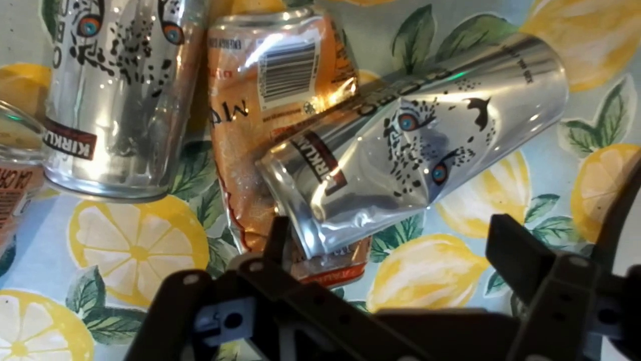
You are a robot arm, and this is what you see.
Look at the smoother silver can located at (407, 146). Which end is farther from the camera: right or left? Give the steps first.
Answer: Ends: right (561, 63); left (283, 215)
Axis, left to right (right, down, forward): (0.87, -0.47, 0.10)
Result: right
